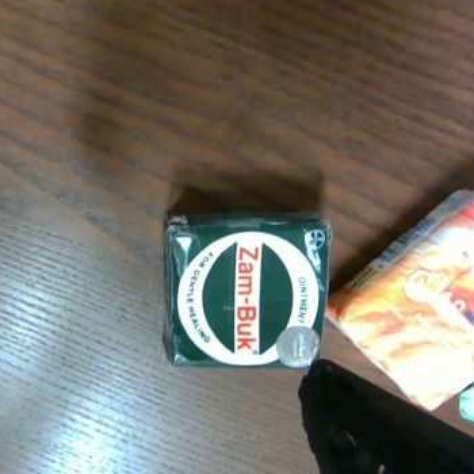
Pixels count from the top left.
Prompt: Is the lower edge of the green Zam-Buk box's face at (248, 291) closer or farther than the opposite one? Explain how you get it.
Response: Normal (right, down, forward): [0.20, 0.18, -0.96]
Result: Farther.

